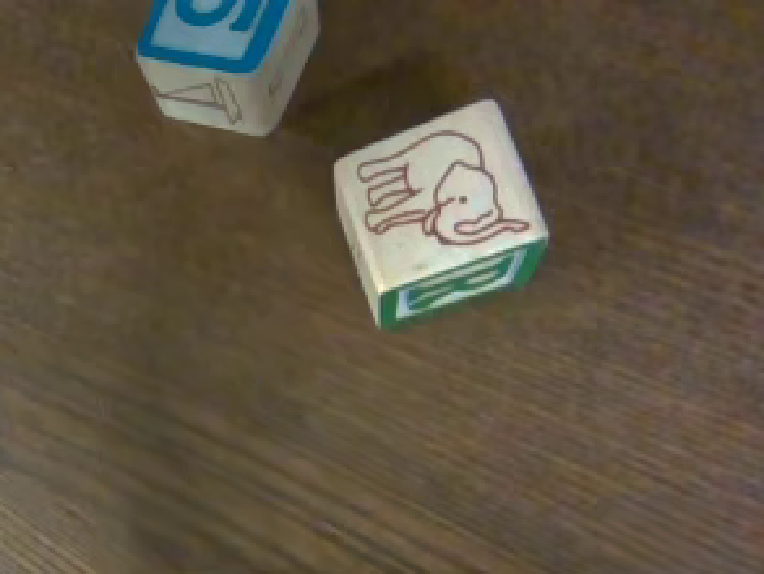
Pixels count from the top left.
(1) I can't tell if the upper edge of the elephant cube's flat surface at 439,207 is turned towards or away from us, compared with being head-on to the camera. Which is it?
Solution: away
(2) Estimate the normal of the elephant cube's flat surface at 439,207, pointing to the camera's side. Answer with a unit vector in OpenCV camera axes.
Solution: [-0.01, -0.30, -0.95]
